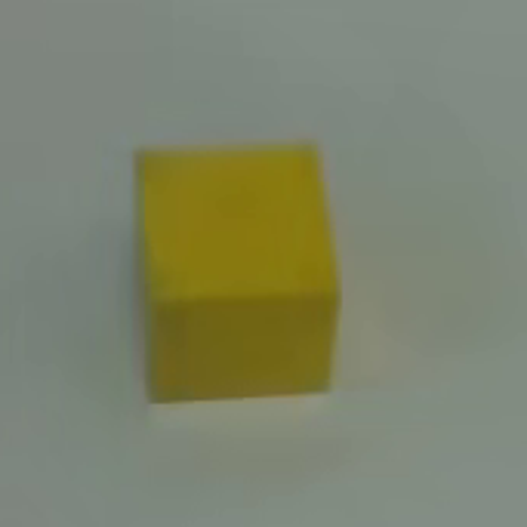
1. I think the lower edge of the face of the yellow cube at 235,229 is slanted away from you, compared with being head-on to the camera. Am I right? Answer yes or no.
no
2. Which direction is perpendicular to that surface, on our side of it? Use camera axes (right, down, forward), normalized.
(0.00, -0.56, -0.83)
